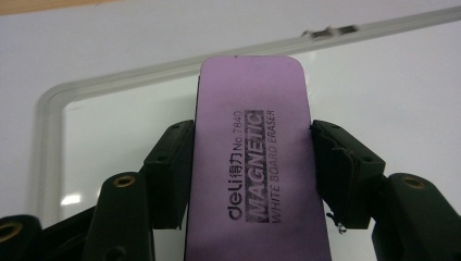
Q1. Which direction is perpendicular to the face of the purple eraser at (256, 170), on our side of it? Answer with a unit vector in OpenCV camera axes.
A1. [0.03, -0.45, -0.89]

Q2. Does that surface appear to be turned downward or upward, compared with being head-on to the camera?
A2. Up.

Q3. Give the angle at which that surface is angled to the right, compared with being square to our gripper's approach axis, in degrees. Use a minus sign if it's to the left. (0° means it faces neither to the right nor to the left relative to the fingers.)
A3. 2

